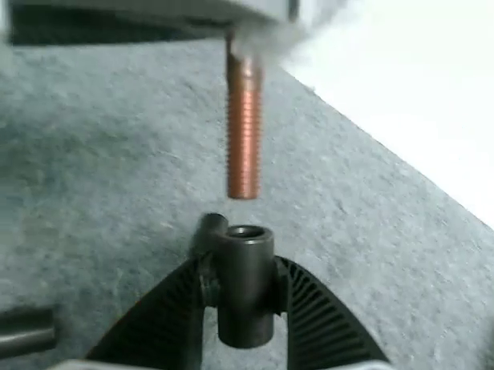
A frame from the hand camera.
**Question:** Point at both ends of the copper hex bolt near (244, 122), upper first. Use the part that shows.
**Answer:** (243, 37) and (245, 199)

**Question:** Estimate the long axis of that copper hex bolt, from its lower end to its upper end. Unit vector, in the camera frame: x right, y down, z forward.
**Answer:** x=-0.01, y=-0.99, z=-0.14

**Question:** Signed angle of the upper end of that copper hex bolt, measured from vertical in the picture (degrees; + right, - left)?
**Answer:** -1

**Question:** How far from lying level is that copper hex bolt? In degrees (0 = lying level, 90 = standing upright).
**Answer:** 50 degrees

